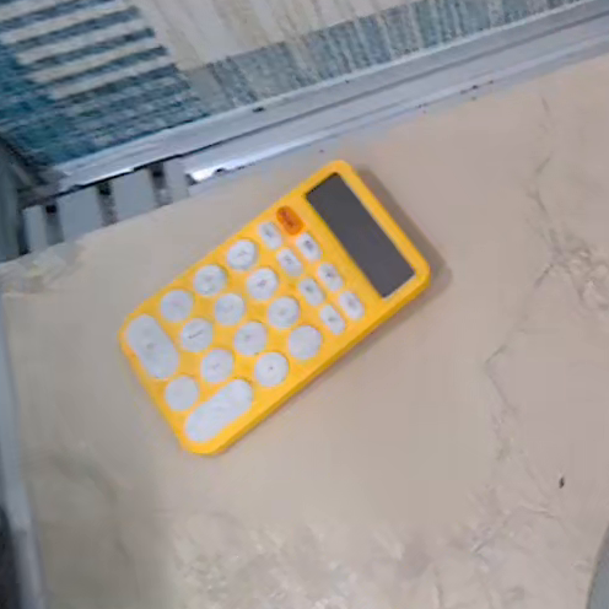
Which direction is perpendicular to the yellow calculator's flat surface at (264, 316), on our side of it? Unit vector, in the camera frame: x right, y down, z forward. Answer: [-0.38, -0.38, -0.84]
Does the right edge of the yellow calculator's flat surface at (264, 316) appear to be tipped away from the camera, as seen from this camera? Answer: no
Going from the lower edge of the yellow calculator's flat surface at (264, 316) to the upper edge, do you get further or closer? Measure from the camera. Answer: further
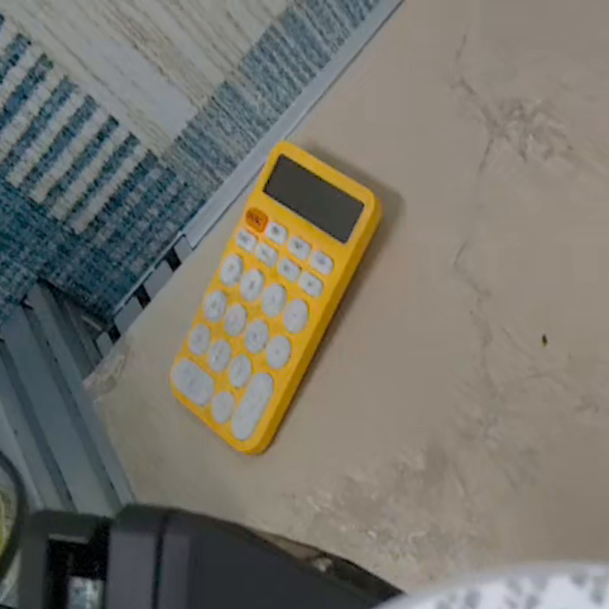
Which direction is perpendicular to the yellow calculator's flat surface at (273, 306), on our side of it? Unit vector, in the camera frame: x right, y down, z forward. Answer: [-0.65, -0.41, -0.64]
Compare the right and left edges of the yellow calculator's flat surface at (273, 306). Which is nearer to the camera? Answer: right
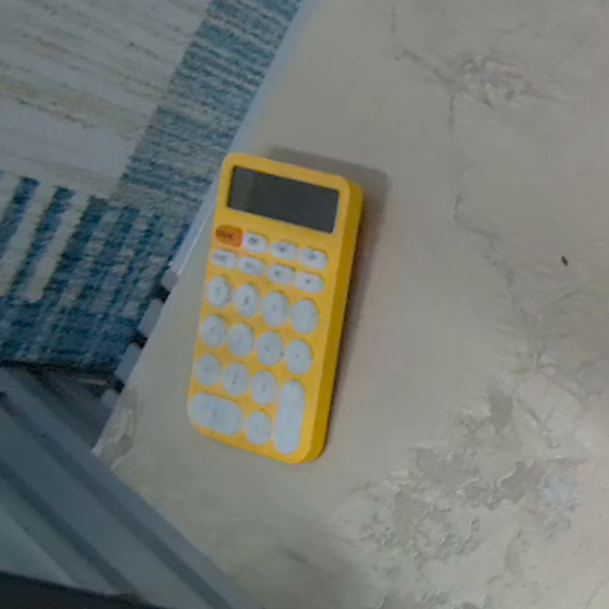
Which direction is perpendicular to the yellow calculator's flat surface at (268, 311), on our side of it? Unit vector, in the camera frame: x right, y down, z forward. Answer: [-0.82, -0.11, -0.57]
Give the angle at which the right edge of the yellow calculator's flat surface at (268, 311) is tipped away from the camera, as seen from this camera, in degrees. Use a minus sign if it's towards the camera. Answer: -57
